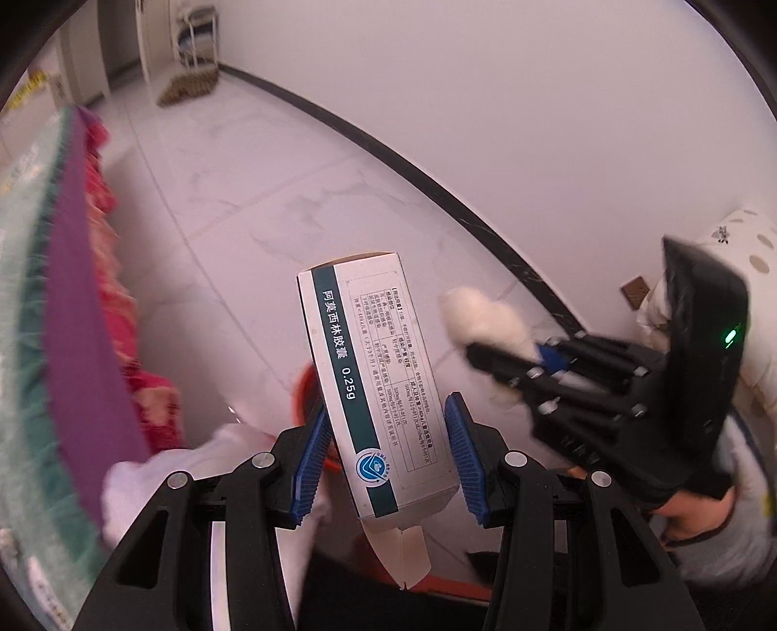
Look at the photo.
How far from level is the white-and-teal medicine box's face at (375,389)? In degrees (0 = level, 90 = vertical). 11°
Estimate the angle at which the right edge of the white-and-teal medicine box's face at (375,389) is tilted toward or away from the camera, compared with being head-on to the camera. 6° away
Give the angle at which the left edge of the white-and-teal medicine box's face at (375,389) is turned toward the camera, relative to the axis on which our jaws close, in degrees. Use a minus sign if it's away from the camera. 7
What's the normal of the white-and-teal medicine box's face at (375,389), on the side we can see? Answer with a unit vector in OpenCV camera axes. x=0.15, y=-0.27, z=-0.95
